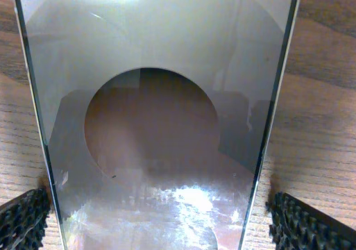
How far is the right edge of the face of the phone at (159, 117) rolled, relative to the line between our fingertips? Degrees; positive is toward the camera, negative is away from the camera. 0
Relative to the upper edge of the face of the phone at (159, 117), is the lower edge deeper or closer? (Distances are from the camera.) Deeper
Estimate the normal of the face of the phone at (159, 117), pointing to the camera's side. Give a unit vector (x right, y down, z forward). x=0.05, y=0.39, z=-0.92
